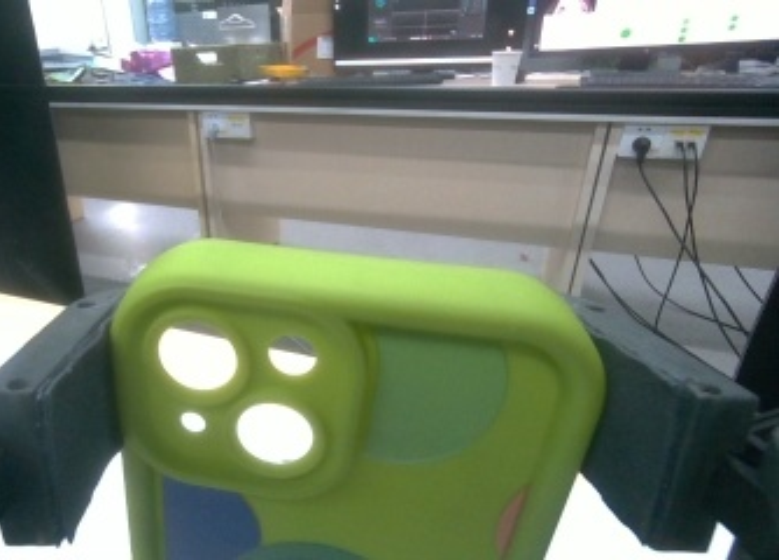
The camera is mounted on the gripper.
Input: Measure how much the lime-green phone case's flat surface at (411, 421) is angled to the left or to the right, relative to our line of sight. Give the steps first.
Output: Normal (right, down, forward): (0.10, 0.29, -0.95)
Result: 8 deg right
